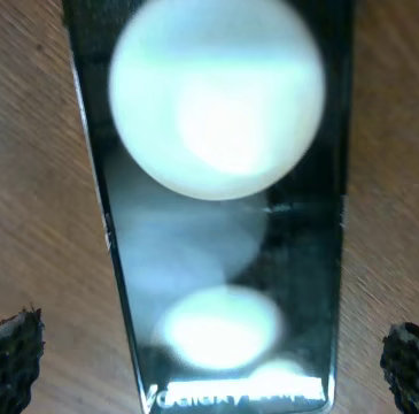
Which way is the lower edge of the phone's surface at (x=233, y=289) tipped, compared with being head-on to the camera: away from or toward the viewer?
Away
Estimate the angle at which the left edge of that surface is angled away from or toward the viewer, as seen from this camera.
4° toward
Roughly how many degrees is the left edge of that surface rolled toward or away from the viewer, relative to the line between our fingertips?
2° toward
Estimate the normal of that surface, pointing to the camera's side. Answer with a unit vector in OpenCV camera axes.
[0.00, 0.34, -0.94]
